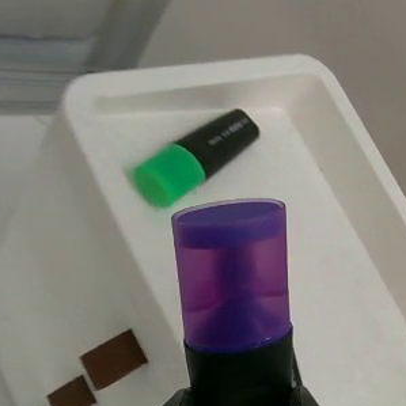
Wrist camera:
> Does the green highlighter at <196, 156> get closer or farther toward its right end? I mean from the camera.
farther
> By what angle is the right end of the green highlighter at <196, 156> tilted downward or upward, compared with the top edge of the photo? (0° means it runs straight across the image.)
upward by 34°
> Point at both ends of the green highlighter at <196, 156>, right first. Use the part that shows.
<252, 119> and <141, 194>
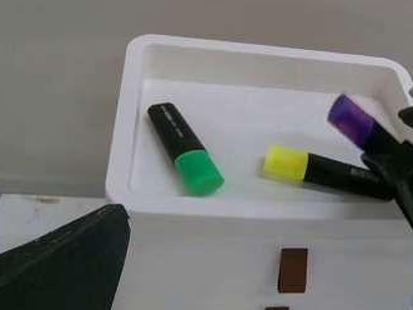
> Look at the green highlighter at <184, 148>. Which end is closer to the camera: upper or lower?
the lower end
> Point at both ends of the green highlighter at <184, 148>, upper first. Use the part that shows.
<157, 102> and <211, 193>
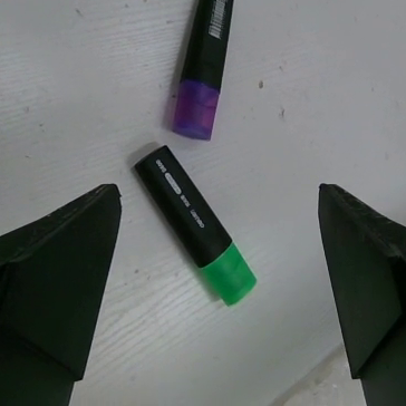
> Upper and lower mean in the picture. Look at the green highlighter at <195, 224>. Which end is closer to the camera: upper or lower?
the upper end
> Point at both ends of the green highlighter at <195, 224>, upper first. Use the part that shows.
<148, 155> and <245, 296>
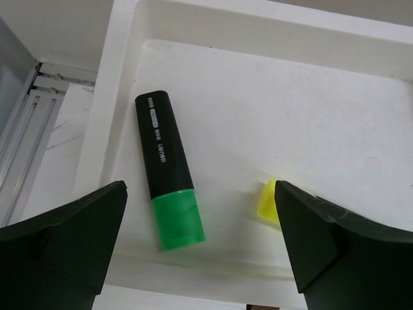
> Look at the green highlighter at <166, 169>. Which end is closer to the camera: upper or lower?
the lower end
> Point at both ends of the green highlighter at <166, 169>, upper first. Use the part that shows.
<150, 92> and <183, 246>
